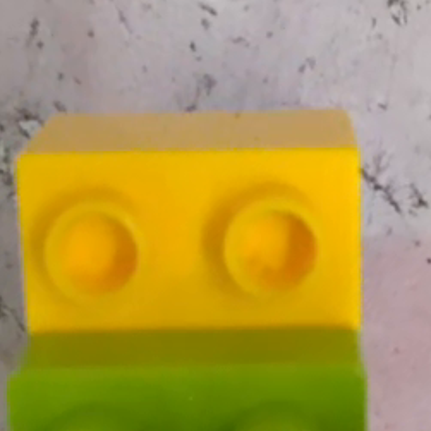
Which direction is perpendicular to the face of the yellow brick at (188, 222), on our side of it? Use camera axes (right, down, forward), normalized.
(-0.05, 0.15, -0.99)
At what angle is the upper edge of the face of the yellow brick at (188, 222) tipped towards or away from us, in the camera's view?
Towards by 9 deg
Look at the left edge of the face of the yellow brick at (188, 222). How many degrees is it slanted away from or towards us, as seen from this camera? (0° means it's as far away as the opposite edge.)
Away by 4 deg
